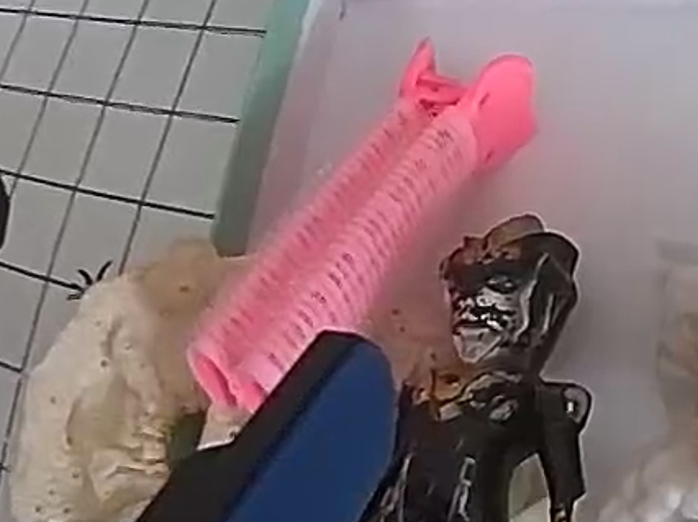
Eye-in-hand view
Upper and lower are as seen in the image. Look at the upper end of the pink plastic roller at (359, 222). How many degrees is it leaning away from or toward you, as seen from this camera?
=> 34° away from me.
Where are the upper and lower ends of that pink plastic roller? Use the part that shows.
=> (523, 56) and (203, 391)
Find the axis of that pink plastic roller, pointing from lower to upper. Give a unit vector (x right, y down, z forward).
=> (0.59, -0.63, 0.51)
